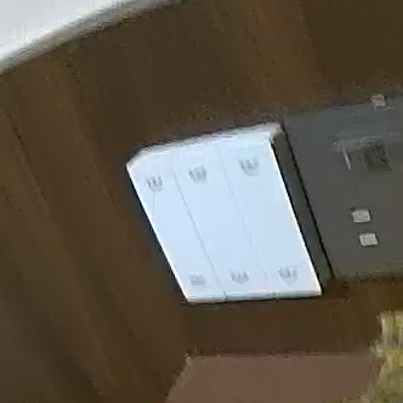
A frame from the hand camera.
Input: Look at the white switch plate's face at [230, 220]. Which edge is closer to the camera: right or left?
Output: the right edge
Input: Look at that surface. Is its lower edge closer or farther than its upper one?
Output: farther
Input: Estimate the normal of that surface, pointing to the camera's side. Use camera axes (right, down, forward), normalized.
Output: (-0.50, 0.48, -0.73)
